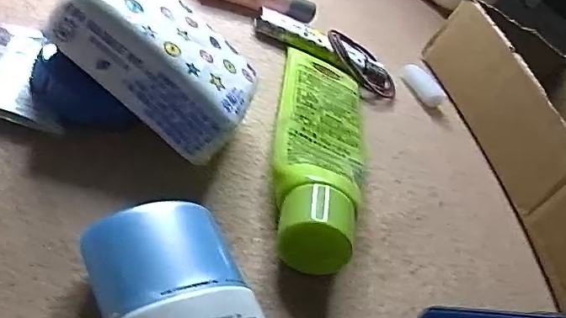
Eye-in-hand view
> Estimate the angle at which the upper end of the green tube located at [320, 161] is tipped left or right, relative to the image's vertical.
1 degree right
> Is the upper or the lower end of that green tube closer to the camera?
lower
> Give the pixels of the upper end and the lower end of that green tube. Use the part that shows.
[320, 48] and [315, 274]
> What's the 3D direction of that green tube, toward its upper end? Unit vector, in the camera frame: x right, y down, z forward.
x=0.07, y=-0.55, z=0.83
